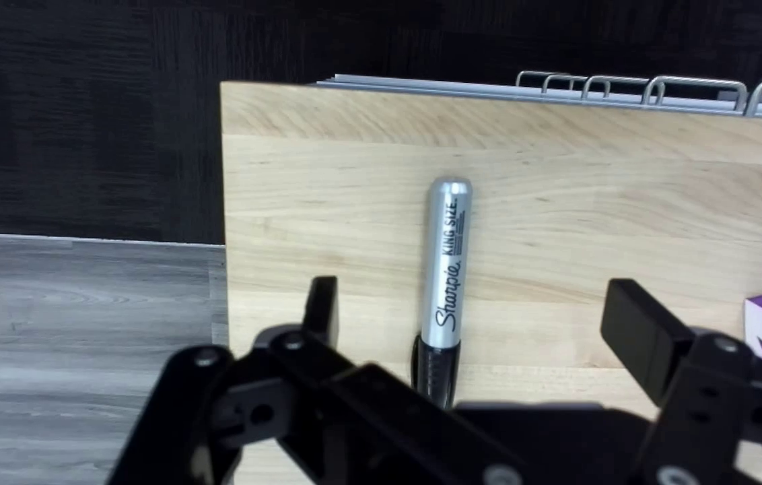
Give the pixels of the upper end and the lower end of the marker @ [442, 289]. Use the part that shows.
[453, 177] and [431, 406]
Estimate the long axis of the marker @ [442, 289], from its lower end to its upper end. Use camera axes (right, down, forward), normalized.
(0.05, -0.95, -0.30)
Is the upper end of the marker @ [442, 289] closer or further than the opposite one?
Closer
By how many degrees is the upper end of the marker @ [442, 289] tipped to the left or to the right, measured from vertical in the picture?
To the right by 6°
